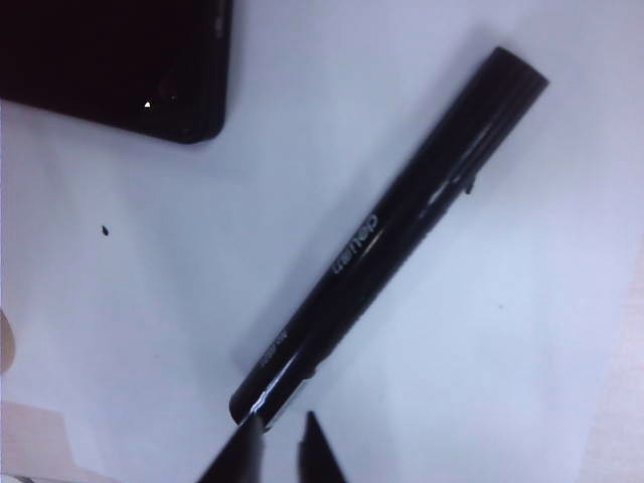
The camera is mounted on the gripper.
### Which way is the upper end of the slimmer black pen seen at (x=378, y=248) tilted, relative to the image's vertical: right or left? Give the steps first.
Ends: upper (x=524, y=63); lower (x=239, y=424)
Result: Right.

